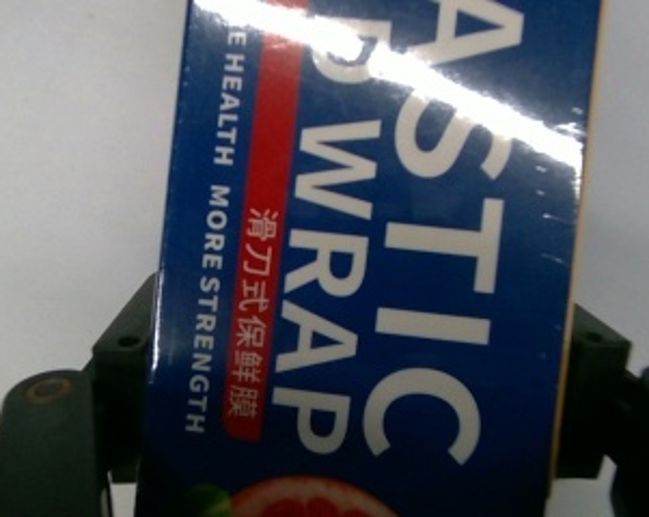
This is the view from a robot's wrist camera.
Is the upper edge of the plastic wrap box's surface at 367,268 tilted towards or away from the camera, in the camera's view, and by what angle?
Towards the camera by 5°
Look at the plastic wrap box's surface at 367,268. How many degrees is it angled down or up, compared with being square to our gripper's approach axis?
Up by 14°
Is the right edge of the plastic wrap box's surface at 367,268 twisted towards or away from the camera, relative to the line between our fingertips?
Towards the camera
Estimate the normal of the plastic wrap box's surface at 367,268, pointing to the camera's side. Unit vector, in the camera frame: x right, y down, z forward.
(-0.08, 0.08, -0.99)
